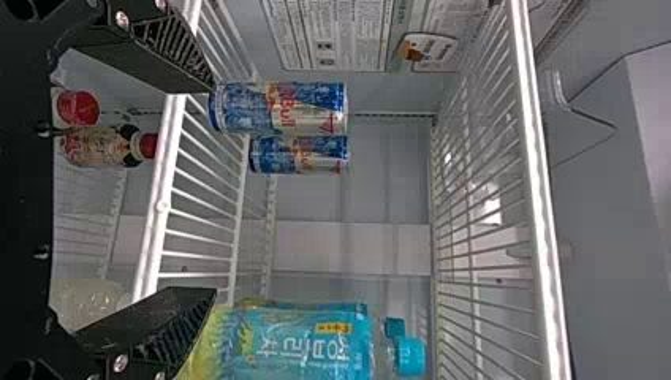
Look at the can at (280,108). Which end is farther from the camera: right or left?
the left end
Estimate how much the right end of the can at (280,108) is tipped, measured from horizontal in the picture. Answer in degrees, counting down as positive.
2
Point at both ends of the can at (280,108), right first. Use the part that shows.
(346,111) and (209,106)
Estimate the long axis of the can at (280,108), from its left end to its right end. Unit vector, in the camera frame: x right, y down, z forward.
x=0.99, y=0.06, z=-0.10
